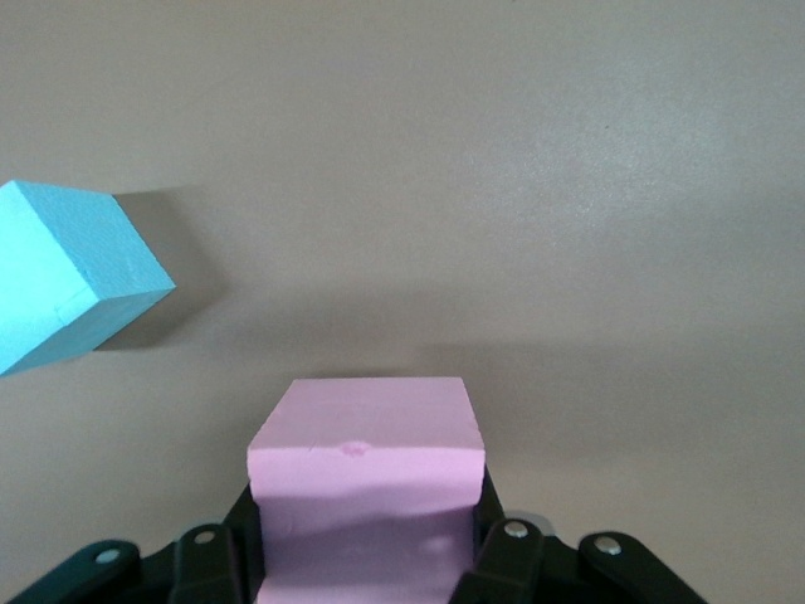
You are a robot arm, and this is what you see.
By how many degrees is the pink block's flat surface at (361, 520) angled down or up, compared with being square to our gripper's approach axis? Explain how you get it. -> Normal (right, down, forward): x=-0.01, y=0.17, z=-0.99
Fingers: x=0.00, y=-0.11, z=0.99
Result: 3° down
